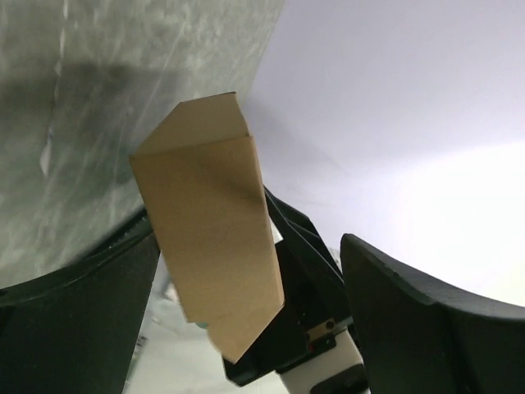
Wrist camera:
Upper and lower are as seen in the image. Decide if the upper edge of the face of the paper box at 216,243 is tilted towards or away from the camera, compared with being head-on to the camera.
Towards
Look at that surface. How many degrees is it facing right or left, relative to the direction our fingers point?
Right by 6°
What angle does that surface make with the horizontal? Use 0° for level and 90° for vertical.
76°
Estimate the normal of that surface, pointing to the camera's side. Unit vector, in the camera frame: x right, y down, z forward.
x=0.09, y=0.38, z=-0.92
